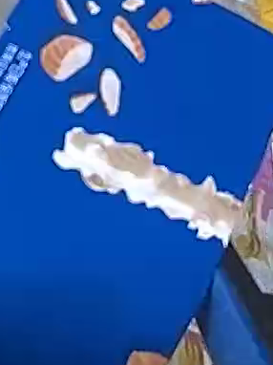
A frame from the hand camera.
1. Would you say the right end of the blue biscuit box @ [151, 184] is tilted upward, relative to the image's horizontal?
No.
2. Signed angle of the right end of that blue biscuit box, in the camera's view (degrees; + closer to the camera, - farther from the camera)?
-8
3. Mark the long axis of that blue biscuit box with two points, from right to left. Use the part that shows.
[243, 225] and [58, 141]
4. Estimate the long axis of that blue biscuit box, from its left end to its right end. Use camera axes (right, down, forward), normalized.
[0.90, 0.41, 0.11]
